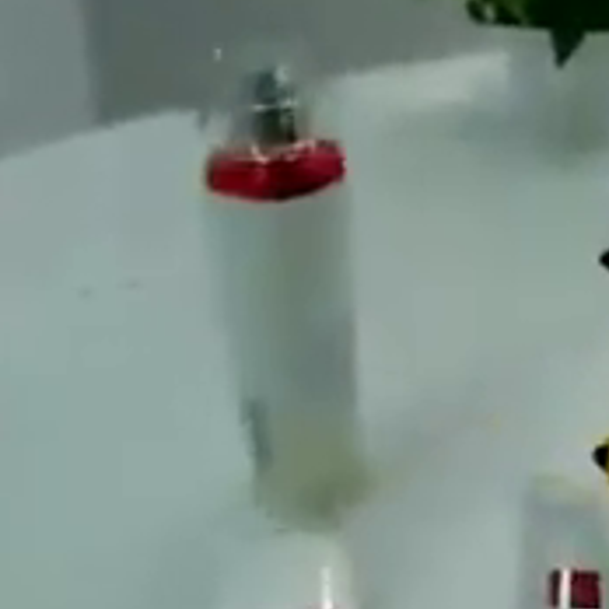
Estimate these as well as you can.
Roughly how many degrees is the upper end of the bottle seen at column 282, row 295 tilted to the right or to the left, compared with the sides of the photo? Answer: left by 6 degrees
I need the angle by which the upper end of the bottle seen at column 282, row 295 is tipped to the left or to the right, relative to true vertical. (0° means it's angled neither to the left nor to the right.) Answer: left by 1 degree
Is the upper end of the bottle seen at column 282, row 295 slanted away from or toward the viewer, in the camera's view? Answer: toward
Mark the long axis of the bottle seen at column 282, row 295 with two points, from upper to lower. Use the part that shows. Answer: column 258, row 69 and column 305, row 522
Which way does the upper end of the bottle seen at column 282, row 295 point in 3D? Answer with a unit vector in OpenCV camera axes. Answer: [-0.08, -0.93, -0.37]
